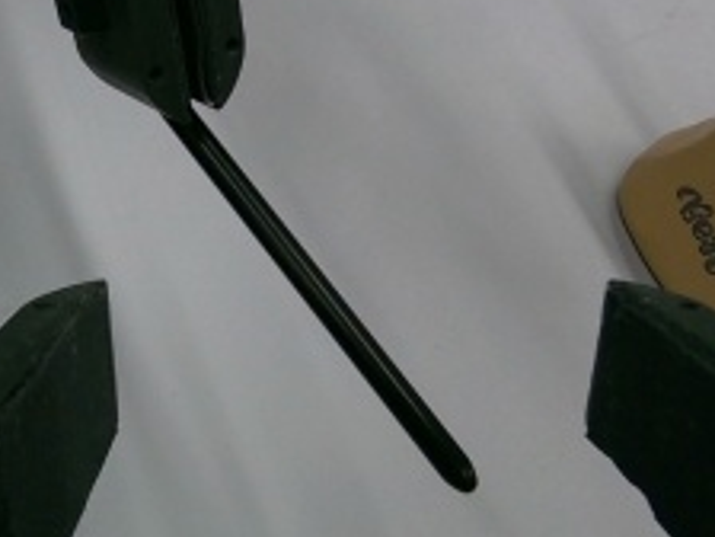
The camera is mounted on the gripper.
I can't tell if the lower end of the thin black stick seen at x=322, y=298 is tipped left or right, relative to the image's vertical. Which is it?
Right
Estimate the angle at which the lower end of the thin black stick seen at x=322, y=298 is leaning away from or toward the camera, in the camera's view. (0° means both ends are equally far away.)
Toward the camera by 10°
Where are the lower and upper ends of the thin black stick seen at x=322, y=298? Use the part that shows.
x=470, y=490 and x=178, y=111
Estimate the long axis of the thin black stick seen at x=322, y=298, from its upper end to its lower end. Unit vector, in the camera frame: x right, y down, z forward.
(0.61, 0.77, -0.16)
